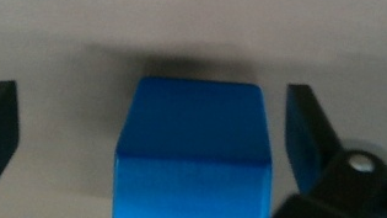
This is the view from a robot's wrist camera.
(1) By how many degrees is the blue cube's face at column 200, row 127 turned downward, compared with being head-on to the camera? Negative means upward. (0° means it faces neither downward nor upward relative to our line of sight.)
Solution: -57
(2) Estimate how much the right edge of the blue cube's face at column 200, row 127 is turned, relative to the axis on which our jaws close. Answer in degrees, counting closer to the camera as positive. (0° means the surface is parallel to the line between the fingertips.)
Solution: -3
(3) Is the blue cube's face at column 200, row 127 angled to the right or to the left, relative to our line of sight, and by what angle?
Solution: right by 6 deg
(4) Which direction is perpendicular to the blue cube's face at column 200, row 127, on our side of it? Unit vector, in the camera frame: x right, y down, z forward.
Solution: x=0.05, y=-0.86, z=-0.52
